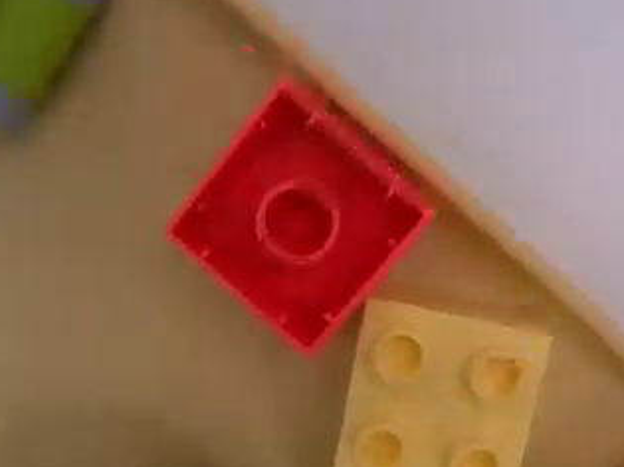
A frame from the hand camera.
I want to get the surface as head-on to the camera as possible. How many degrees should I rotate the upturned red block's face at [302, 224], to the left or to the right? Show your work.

Normal (right, down, forward): [-0.15, 0.08, -0.98]
Result: Turn it 9° right

